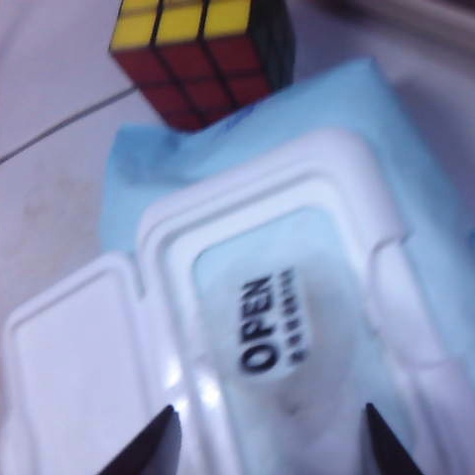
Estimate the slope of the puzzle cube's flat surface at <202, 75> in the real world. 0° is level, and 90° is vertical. 85°
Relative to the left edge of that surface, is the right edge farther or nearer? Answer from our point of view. nearer
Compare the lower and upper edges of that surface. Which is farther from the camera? lower
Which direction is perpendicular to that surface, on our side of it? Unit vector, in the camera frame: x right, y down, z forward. (-0.09, 0.88, -0.47)
